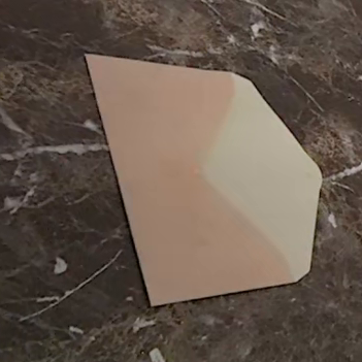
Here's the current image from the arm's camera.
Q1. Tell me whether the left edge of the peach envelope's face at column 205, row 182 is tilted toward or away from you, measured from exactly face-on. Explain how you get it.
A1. Normal (right, down, forward): x=0.53, y=-0.48, z=-0.70
Result: Toward.

